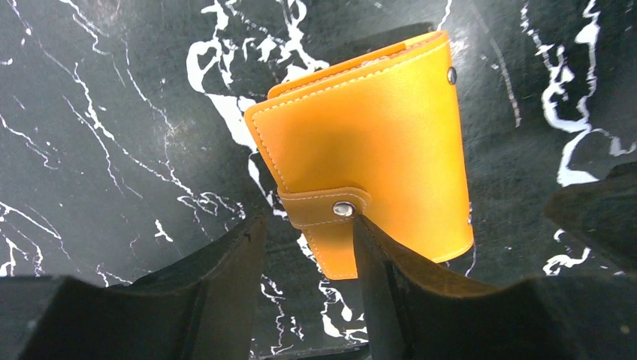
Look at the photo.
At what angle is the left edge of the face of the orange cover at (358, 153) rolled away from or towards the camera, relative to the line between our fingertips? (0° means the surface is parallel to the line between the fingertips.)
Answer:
away from the camera by 3 deg
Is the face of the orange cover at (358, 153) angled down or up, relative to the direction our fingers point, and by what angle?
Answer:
up by 17 deg
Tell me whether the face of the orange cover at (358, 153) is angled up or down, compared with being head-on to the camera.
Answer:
down
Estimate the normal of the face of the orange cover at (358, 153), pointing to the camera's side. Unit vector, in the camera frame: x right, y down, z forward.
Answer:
x=-0.03, y=0.54, z=-0.84
